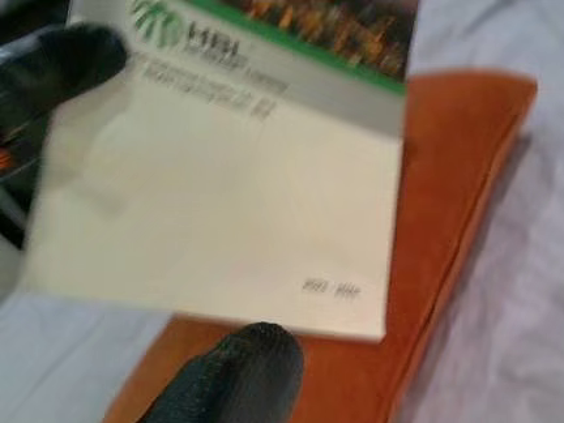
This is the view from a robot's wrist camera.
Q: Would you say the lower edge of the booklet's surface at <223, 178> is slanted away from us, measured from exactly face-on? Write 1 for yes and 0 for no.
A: 0
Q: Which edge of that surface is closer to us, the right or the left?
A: Left.
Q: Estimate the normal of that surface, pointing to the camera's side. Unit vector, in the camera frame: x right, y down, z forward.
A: [0.36, -0.19, -0.91]
